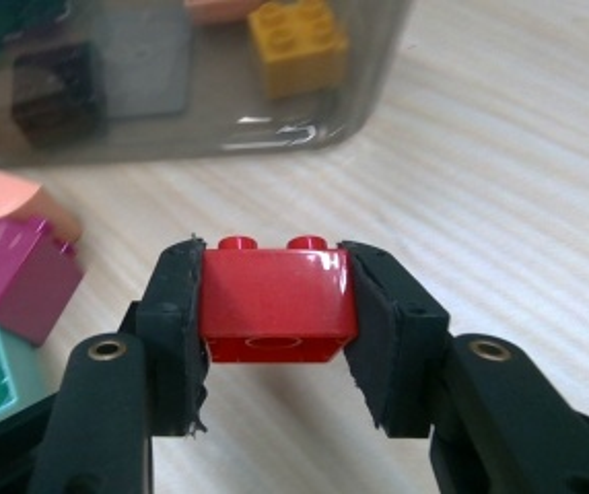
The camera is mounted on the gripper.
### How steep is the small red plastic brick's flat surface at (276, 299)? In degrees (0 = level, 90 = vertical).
7 degrees.

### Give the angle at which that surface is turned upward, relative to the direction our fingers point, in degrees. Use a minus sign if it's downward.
43

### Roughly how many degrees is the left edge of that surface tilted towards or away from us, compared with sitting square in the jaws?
Away from us by 1 degree.

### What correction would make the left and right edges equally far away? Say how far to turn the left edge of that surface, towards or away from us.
Turn it away from us by 5 degrees.

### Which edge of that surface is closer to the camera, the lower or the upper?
The lower edge.

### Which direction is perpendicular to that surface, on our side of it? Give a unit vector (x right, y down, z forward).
[0.11, -0.42, -0.90]

